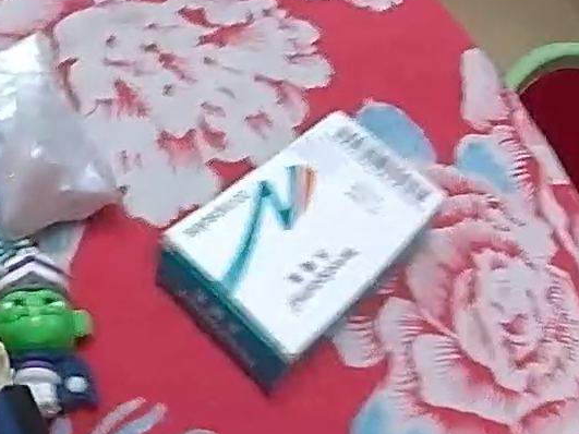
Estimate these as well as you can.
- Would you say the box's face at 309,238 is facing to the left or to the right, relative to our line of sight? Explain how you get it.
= Normal (right, down, forward): [0.26, -0.66, -0.70]
Result: Right
